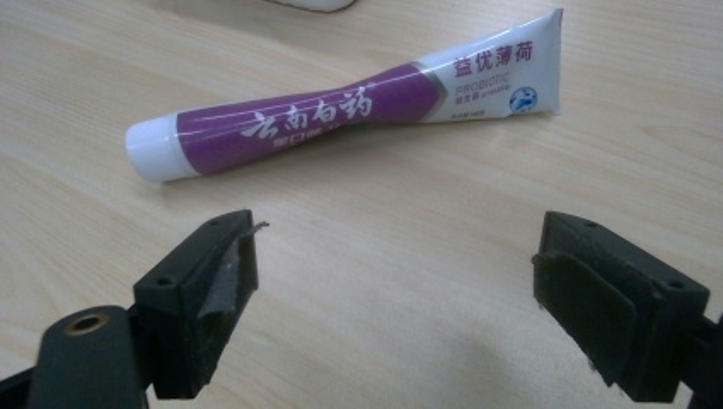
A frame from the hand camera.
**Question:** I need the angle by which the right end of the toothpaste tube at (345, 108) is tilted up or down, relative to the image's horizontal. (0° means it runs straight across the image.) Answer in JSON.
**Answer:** {"direction": "up", "degrees": 13}

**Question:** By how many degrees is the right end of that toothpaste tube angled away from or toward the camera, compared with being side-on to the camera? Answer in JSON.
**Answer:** {"direction": "away", "degrees": 6}

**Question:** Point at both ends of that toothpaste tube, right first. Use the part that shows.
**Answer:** (565, 59) and (130, 158)

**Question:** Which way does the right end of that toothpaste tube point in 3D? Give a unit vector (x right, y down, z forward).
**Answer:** [0.97, -0.24, 0.06]

